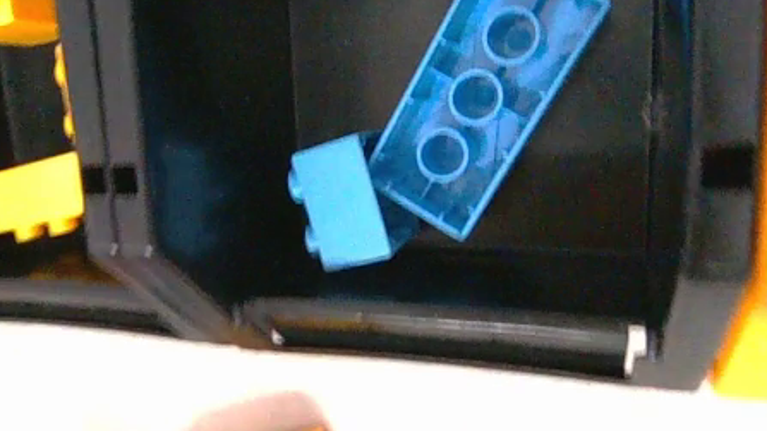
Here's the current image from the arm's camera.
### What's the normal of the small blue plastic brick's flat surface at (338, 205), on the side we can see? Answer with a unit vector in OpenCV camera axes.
(-0.27, 0.13, -0.95)

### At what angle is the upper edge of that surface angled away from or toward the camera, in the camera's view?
Toward the camera by 7 degrees

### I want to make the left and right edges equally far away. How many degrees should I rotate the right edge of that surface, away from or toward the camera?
Turn it away from the camera by 19 degrees

